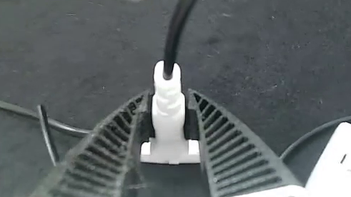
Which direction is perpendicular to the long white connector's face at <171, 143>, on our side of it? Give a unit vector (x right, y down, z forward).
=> x=0.03, y=0.69, z=-0.72
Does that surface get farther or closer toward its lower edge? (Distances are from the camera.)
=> Farther
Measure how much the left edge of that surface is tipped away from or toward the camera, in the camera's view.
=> 2 deg toward
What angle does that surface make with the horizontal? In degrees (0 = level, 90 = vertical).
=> 72 deg
